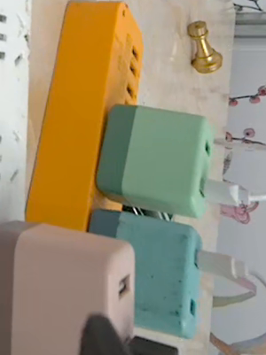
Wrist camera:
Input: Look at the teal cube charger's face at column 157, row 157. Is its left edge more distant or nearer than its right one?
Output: more distant
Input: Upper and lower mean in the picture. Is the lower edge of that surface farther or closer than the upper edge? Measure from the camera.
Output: closer
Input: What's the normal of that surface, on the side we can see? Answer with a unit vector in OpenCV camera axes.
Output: x=-0.21, y=-0.29, z=-0.93
